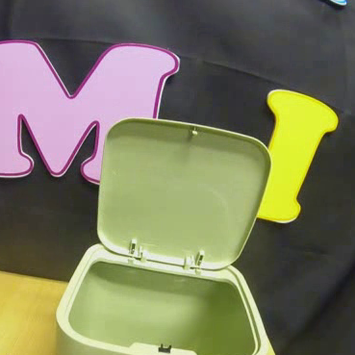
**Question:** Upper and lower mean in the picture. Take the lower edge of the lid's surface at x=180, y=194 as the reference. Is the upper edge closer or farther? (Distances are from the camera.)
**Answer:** closer

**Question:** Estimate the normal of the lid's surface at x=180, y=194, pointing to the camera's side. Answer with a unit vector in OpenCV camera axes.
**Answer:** x=0.04, y=0.29, z=-0.96

